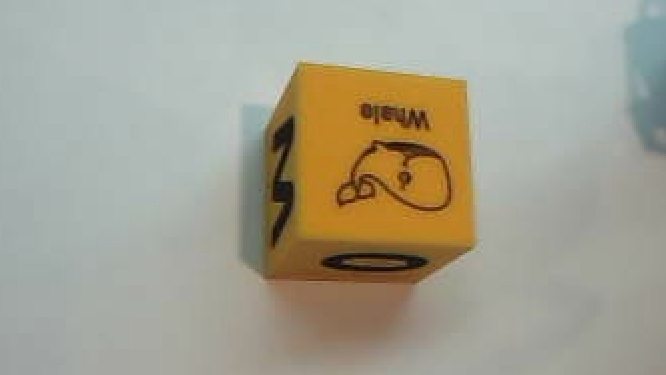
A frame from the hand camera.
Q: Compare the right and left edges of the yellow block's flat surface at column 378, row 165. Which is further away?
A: Right
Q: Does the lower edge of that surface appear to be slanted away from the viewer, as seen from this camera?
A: No
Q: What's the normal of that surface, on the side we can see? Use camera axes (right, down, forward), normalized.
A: (0.25, -0.29, -0.92)
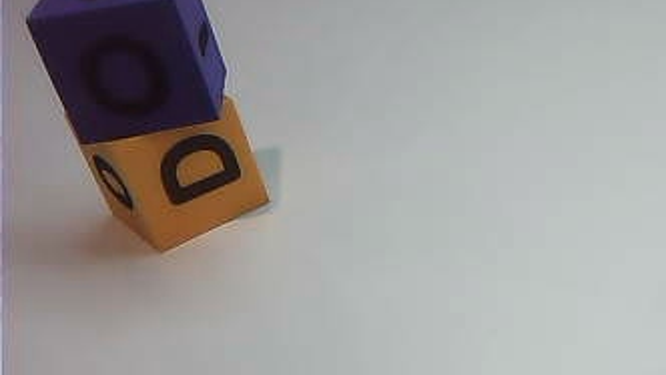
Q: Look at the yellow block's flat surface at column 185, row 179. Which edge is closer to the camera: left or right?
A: Left
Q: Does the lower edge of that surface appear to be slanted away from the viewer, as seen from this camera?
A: Yes
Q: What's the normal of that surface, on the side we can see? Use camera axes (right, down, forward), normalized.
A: (0.47, 0.29, -0.83)
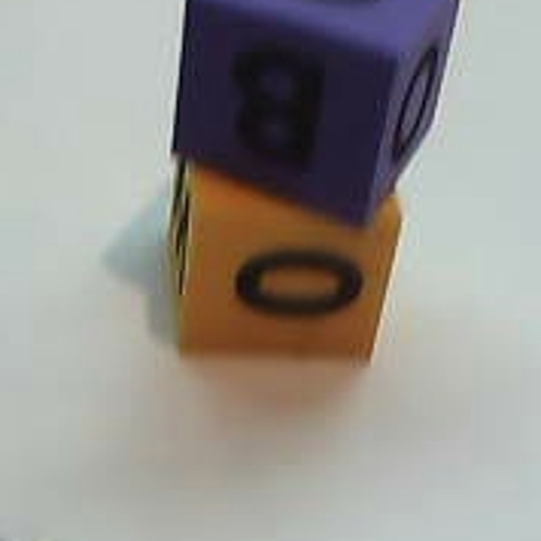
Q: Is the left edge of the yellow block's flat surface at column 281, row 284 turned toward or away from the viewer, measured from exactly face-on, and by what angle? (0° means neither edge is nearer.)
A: Toward by 4°
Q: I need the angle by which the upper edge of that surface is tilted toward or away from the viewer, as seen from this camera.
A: Toward by 43°
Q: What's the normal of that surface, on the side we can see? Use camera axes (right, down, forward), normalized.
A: (0.05, 0.68, -0.73)
